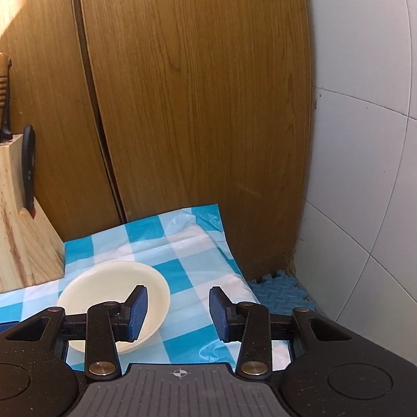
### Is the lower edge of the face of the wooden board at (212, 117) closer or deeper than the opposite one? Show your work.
Normal (right, down, forward): x=0.40, y=0.47, z=-0.79
Result: deeper

